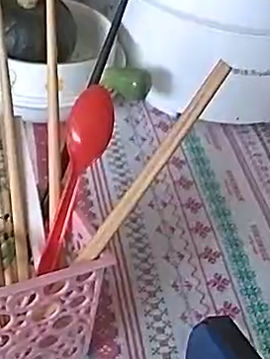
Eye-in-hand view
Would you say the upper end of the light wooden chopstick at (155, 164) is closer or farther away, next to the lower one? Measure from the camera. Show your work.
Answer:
Ends: upper (225, 62); lower (81, 264)
Axis, lower to upper (right, down, forward): [0.57, -0.78, -0.26]
Result: Closer
